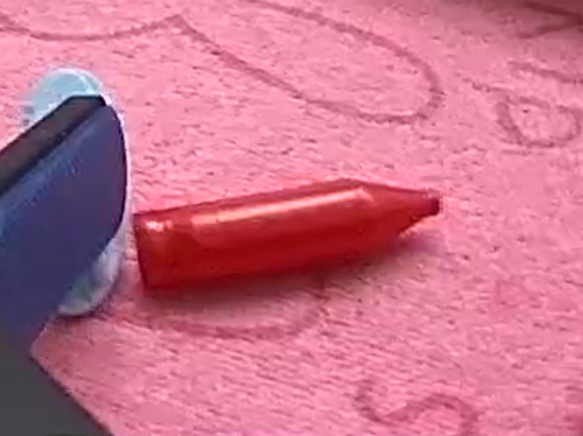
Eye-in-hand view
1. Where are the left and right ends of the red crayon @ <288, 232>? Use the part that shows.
<136, 256> and <440, 204>
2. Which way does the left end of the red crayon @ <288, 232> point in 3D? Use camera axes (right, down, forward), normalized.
x=-0.96, y=0.17, z=-0.23
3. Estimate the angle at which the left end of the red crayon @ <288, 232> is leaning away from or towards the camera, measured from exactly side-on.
towards by 13°
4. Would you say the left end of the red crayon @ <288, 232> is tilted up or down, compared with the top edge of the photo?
down
